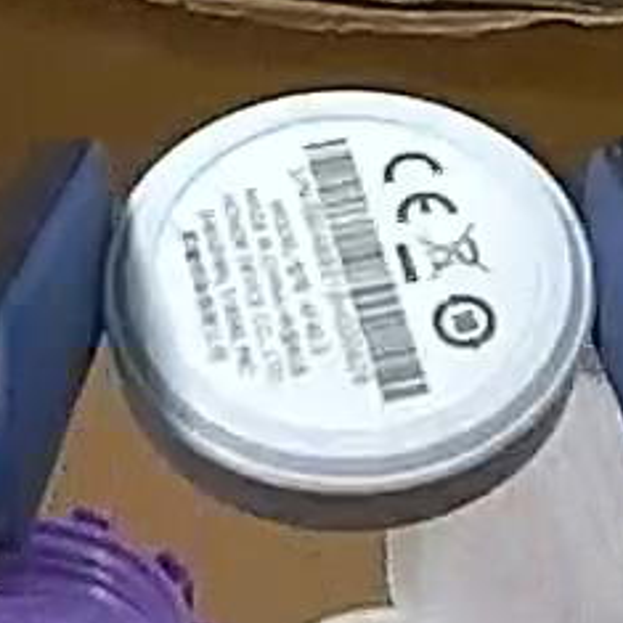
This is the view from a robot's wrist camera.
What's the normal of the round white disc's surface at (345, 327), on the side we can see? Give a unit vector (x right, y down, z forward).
(0.01, -0.61, -0.79)

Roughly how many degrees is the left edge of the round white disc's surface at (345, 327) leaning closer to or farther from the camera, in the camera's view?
closer to the camera by 1°

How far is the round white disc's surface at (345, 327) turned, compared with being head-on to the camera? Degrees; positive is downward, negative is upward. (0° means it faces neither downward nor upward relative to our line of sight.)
-37

